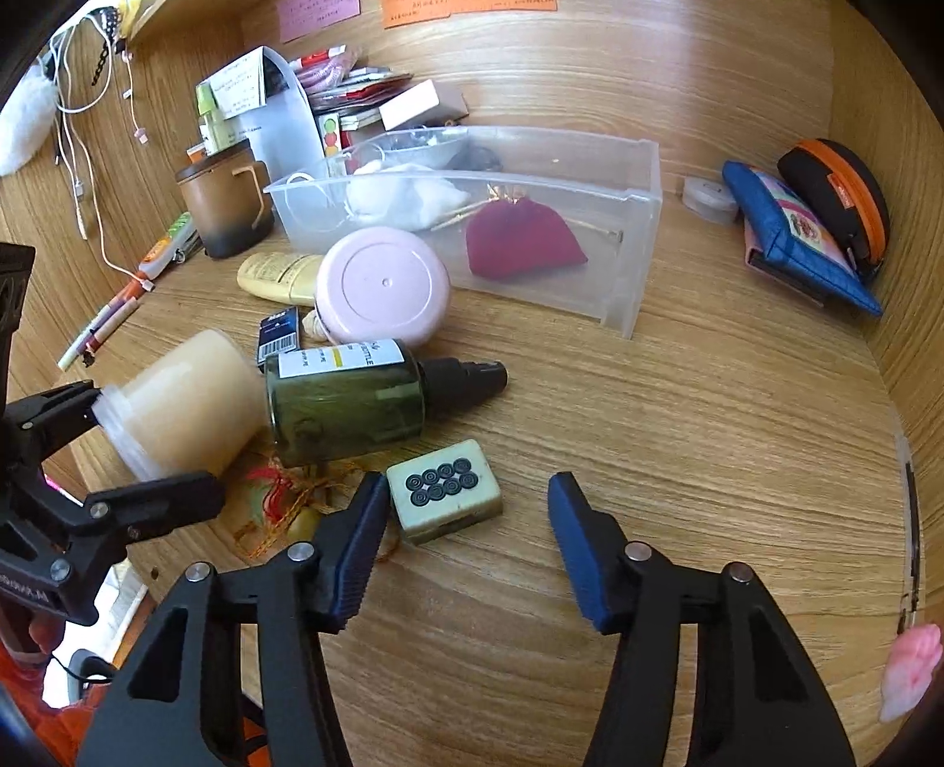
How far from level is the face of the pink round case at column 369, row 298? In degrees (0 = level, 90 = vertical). 41°
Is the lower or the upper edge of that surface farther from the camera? The upper edge
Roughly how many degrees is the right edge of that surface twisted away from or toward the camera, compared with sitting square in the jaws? 20° away from the camera
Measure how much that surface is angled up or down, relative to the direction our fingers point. 22° up
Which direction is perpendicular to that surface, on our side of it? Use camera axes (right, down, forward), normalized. [0.36, -0.14, -0.92]
